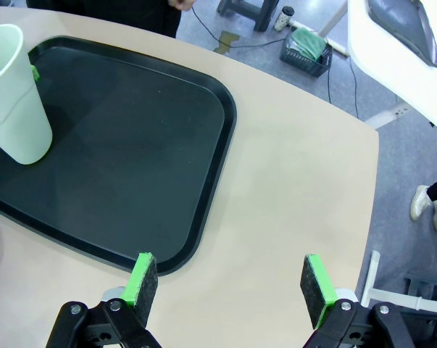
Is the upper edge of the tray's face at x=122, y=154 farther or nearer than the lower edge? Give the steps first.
Normal (right, down, forward): x=0.19, y=-0.21, z=-0.96
Result: Farther
